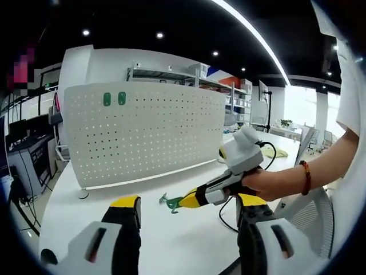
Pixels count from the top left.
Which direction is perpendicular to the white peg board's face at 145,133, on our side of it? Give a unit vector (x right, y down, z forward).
(0.53, 0.22, -0.82)
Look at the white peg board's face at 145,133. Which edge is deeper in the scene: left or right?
the right edge
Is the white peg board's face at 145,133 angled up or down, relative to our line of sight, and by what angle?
11 degrees down
